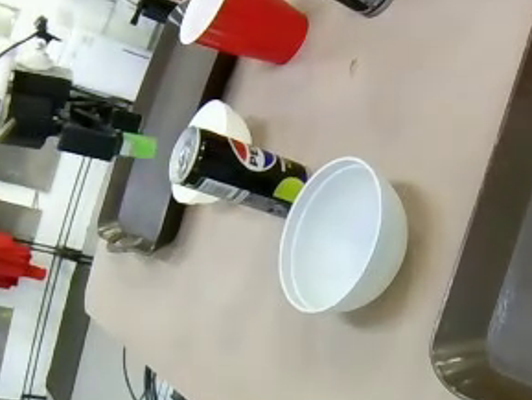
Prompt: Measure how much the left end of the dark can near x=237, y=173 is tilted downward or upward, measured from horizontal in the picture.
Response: up by 20 deg

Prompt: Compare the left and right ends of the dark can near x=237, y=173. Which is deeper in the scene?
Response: right

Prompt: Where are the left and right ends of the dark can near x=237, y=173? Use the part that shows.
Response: x=173, y=151 and x=300, y=196

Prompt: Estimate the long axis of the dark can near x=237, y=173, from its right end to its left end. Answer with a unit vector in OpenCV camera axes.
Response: (-0.83, -0.30, -0.48)

